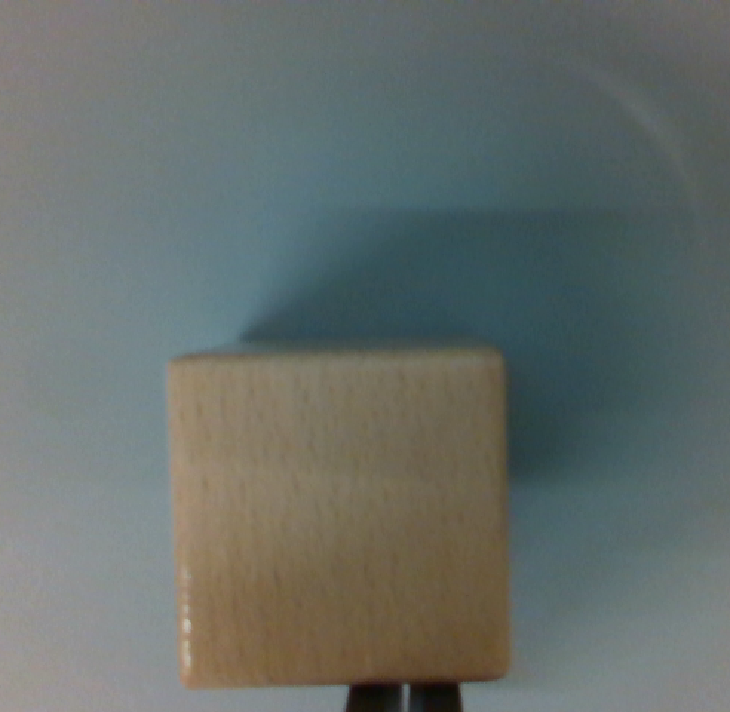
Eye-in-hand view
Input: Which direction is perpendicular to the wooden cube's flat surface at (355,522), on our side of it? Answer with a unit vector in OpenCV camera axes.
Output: x=-0.05, y=0.03, z=-1.00
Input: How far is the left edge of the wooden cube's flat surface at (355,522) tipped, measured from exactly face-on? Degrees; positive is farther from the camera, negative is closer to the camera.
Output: 3
